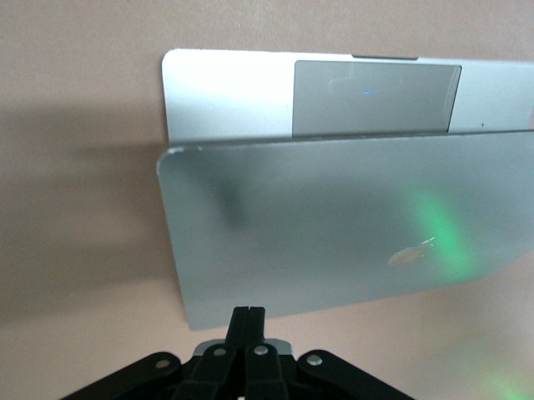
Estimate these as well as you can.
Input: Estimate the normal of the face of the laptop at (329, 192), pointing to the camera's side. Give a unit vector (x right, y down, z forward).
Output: [0.25, 0.35, -0.90]
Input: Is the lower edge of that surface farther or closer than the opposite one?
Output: farther
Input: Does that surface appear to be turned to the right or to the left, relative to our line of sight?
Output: right
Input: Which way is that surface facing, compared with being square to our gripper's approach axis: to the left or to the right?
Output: right
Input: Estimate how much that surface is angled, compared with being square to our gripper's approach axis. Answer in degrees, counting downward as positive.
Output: 17
